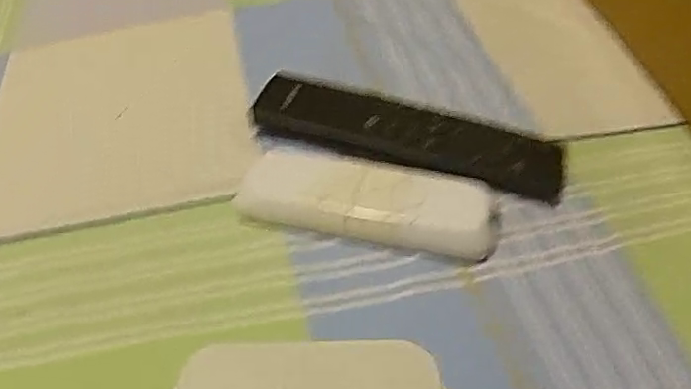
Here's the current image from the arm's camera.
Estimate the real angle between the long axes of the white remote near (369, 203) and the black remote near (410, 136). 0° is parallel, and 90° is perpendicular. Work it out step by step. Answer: Ends: left (238, 176); right (499, 232)
Axis, right to left (right, down, forward): [-0.96, -0.20, 0.22]
Other ends: right (566, 178); left (252, 100)
Other axis, left to right: [0.95, 0.24, -0.21]
Result: 3 degrees.
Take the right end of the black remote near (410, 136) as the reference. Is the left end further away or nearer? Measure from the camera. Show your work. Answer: Ends: left (252, 100); right (566, 178)
Axis, right to left (right, down, forward): [-0.95, -0.24, 0.21]
Result: Further away.
